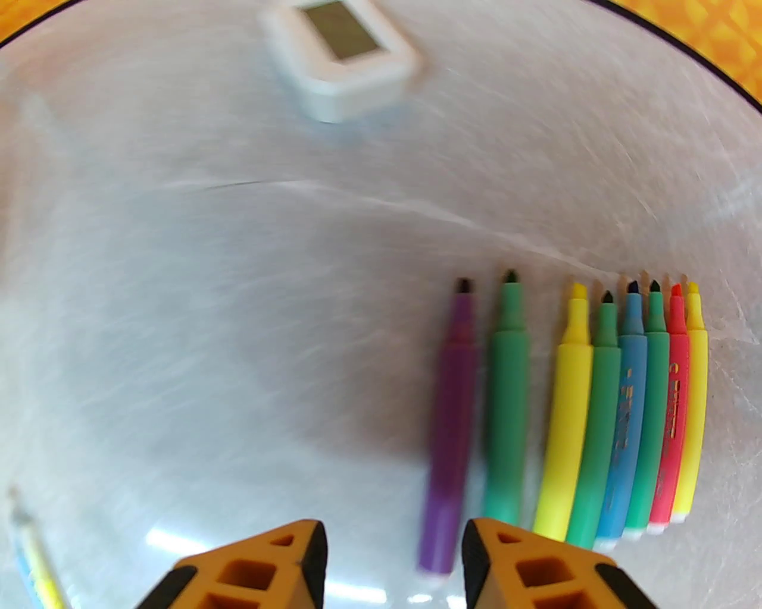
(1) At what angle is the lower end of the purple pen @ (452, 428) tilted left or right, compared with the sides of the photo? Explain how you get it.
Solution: Ends: lower (435, 573); upper (462, 278)
Result: left by 5 degrees
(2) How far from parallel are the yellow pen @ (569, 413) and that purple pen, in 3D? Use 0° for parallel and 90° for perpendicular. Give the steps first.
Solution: Ends: upper (577, 283); lower (546, 539)
Axis, lower to upper (right, down, forward): [0.14, -0.97, 0.22]
Other ends: upper (462, 278); lower (435, 573)
Other axis, lower to upper: [0.08, -0.98, 0.18]
Result: 4 degrees
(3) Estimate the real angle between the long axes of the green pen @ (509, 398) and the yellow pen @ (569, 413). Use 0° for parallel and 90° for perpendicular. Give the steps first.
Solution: Ends: lower (500, 525); upper (508, 270)
Axis, upper to lower (right, down, forward): [-0.04, 0.98, -0.21]
Other ends: upper (577, 283); lower (546, 539)
Other axis, lower to upper: [0.14, -0.97, 0.22]
Result: 6 degrees
